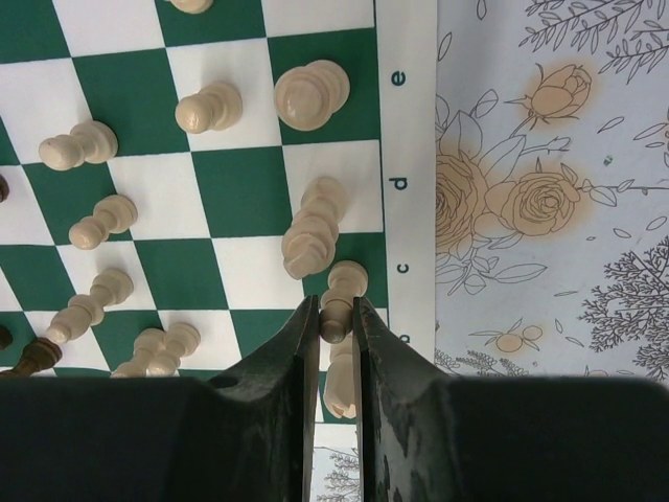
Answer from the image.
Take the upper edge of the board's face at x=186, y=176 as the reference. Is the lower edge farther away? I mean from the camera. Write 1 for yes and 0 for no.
1
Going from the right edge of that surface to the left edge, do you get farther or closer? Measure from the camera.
farther
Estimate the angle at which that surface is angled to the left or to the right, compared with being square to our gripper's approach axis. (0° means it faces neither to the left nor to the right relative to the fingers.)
left by 6°
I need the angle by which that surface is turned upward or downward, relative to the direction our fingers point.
up by 23°
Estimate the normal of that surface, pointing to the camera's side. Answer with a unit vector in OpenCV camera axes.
(-0.11, 0.44, -0.89)
